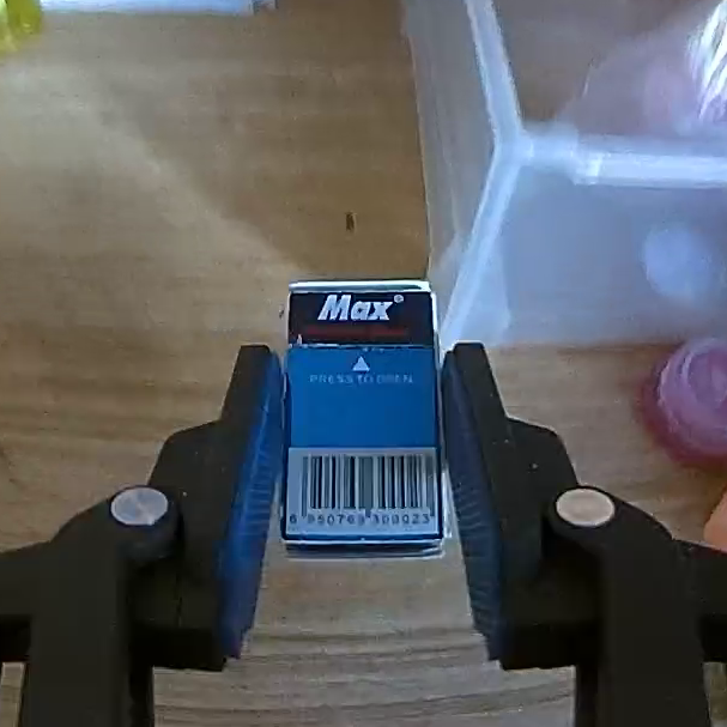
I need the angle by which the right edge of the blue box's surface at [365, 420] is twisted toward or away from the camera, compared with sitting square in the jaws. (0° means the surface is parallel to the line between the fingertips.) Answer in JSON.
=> {"direction": "toward", "degrees": 6}
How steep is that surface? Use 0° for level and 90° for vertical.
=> 11°
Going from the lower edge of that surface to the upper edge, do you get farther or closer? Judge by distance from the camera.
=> farther
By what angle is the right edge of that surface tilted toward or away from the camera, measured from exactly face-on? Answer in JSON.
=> {"direction": "toward", "degrees": 5}
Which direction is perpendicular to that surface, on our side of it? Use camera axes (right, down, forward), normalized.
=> x=-0.09, y=-0.39, z=-0.91
